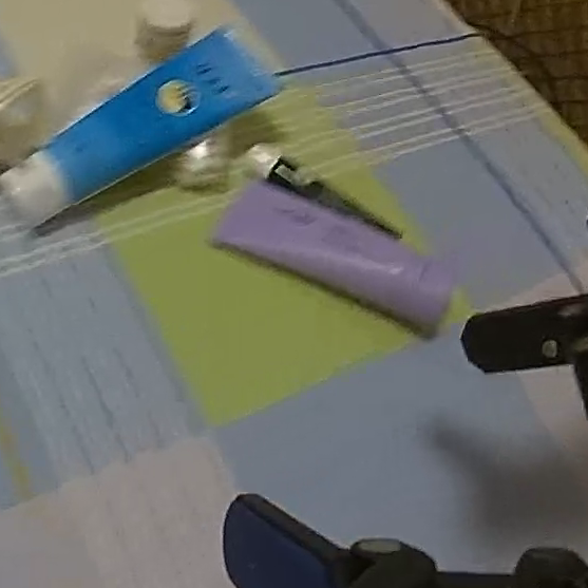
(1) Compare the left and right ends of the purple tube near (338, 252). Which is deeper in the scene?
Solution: left
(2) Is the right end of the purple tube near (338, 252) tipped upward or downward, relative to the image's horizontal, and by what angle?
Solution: 27° down
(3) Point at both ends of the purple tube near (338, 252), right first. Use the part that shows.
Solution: (447, 309) and (228, 198)
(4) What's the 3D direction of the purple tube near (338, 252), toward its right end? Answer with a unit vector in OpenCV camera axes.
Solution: (0.86, 0.44, -0.24)
